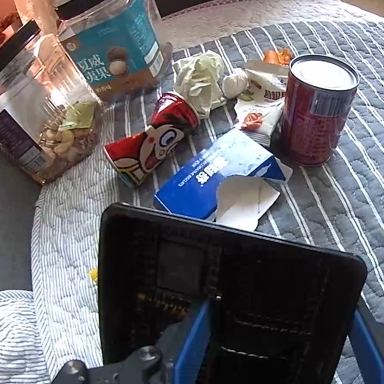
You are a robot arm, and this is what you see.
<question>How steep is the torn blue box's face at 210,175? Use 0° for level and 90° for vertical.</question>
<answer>1 deg.</answer>
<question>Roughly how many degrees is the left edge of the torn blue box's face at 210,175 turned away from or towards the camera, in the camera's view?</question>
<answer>15 deg away.</answer>
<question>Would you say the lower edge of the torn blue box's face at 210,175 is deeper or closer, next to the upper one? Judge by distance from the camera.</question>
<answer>Closer.</answer>
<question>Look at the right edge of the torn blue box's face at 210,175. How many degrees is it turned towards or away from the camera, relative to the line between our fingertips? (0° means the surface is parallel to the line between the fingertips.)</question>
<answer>1 deg towards.</answer>
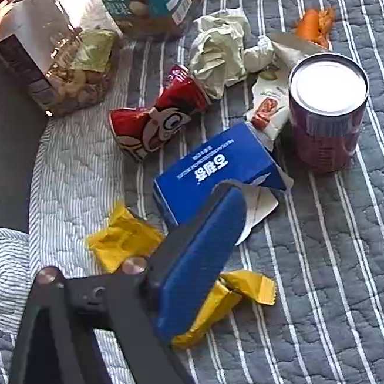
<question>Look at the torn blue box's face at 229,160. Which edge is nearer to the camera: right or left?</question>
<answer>Right.</answer>
